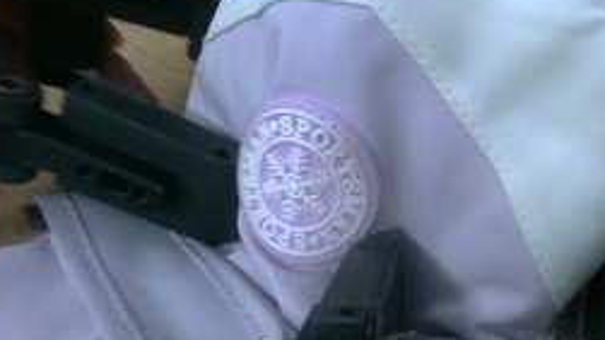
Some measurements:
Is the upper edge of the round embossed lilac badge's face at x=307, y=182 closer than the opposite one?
yes
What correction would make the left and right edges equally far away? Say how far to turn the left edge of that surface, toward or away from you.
turn it toward me by 18 deg
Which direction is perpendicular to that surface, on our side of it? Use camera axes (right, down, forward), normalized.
x=-0.31, y=0.19, z=-0.93
